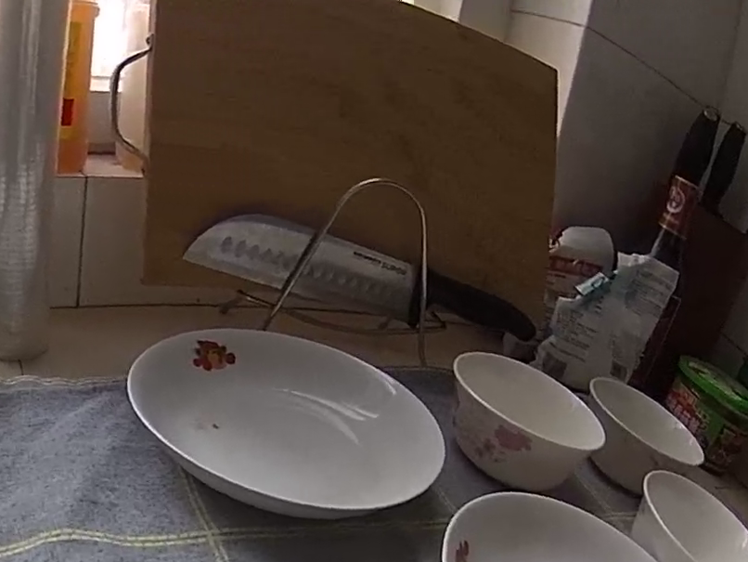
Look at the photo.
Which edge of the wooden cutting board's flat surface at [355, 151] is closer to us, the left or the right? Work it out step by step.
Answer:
Normal (right, down, forward): x=0.55, y=0.07, z=-0.83
Result: The left edge
